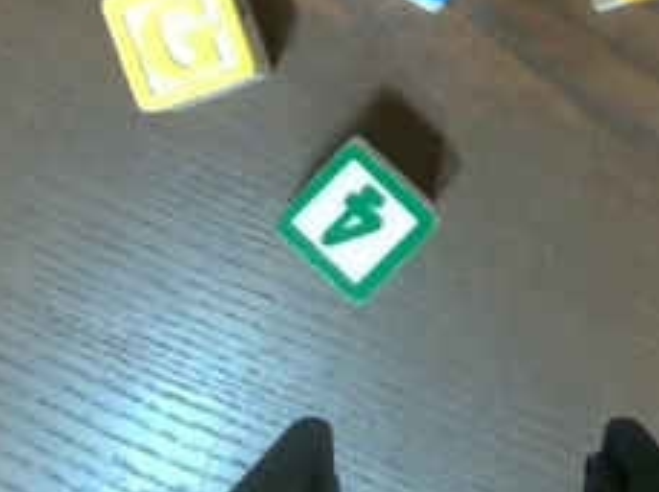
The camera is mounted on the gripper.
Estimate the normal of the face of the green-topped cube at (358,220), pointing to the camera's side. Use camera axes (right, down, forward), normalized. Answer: x=-0.09, y=0.17, z=-0.98
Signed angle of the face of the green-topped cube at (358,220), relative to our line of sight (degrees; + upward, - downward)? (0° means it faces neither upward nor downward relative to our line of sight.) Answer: -8
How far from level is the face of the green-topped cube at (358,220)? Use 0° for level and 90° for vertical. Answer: 1°.
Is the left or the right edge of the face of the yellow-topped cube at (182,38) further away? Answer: Left.
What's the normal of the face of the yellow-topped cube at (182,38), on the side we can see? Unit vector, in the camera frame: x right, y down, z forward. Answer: x=-0.07, y=0.17, z=-0.98
